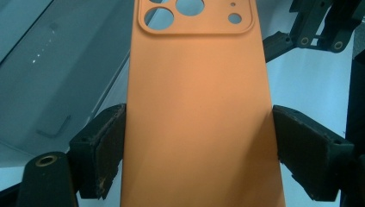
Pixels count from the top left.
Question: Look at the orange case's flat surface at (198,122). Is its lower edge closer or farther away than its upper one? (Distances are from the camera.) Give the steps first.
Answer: Normal (right, down, forward): x=0.03, y=-0.27, z=-0.96
Result: Closer

